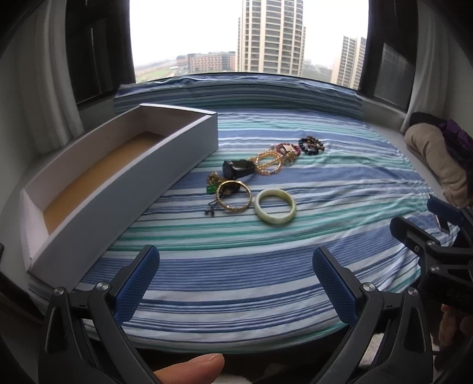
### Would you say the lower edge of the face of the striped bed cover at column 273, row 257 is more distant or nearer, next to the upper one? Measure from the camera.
nearer

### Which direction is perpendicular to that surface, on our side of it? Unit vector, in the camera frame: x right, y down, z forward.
[0.01, -0.71, -0.71]

